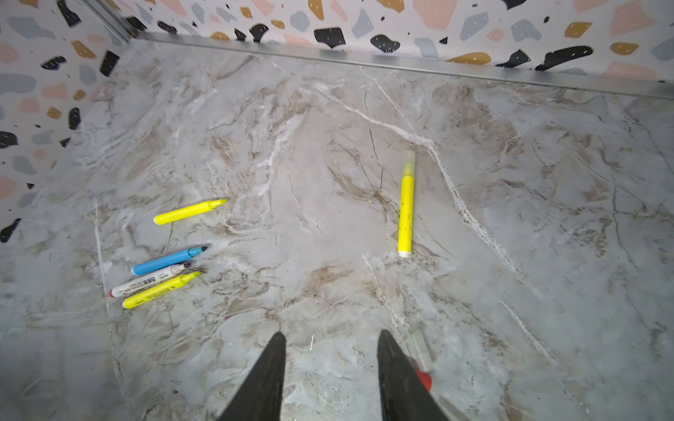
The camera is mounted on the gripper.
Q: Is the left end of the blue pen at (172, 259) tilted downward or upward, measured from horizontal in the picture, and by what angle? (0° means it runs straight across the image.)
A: 19° down
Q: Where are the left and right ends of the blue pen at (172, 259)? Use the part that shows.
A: (132, 272) and (207, 247)
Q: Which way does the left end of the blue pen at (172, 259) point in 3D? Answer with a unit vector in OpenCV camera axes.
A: (-0.95, 0.30, 0.06)
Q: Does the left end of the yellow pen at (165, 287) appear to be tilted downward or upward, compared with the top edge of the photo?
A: Down
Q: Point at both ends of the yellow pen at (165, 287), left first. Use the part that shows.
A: (122, 306) and (201, 272)
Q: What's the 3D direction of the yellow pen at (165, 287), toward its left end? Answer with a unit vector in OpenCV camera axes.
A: (-0.92, 0.38, 0.02)
